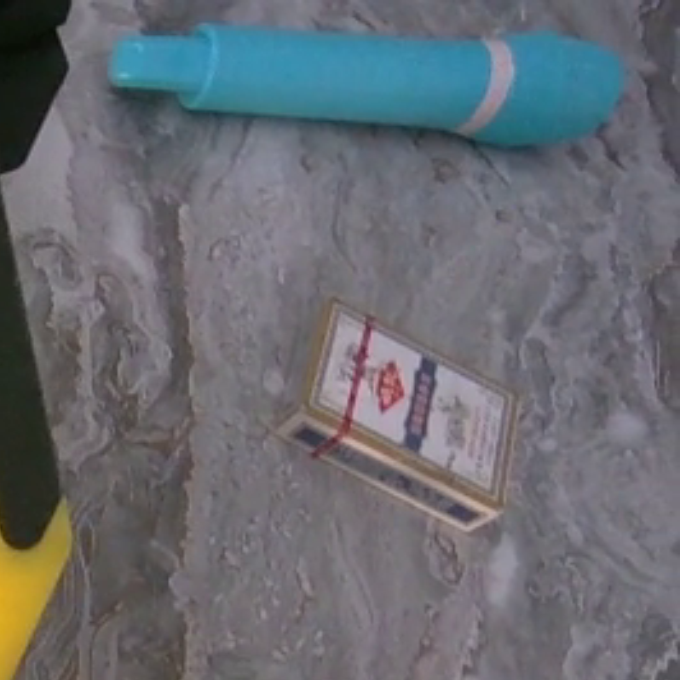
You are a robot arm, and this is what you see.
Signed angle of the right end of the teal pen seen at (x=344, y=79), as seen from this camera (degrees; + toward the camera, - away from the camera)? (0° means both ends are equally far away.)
-34
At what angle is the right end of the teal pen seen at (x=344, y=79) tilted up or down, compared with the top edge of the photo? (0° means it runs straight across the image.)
Down by 4°.
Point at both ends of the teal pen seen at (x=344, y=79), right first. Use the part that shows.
(x=617, y=97) and (x=111, y=61)
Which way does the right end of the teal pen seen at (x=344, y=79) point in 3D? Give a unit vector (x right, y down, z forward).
(0.82, 0.07, 0.57)
